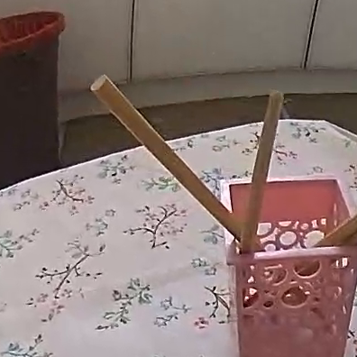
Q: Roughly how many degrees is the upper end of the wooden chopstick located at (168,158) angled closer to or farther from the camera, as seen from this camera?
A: closer by 32°
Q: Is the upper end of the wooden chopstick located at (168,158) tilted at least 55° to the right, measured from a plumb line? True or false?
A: false
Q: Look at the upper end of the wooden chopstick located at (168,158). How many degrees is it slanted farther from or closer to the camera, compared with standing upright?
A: closer by 11°
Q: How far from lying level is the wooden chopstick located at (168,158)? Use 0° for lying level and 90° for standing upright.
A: 54°
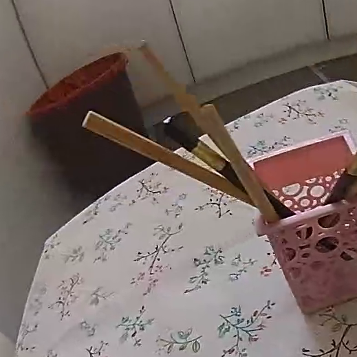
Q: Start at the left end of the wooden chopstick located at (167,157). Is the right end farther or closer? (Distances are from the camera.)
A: farther
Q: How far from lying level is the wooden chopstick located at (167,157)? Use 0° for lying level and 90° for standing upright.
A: 56°
